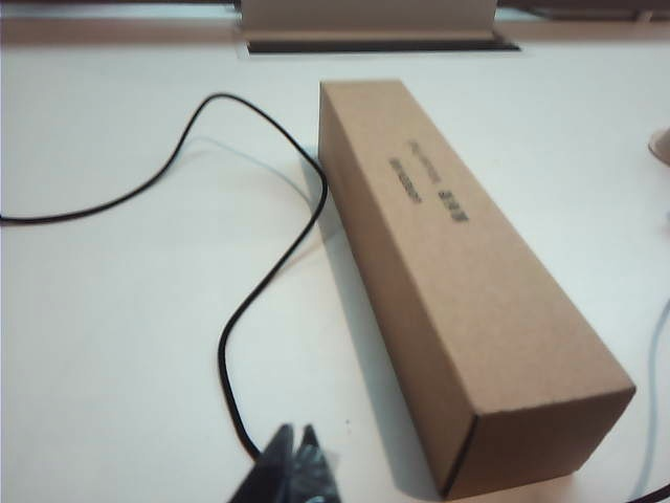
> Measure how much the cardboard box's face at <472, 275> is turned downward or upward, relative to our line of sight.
47° up
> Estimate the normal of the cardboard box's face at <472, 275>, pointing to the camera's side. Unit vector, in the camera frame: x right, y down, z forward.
[0.04, -0.75, -0.67]
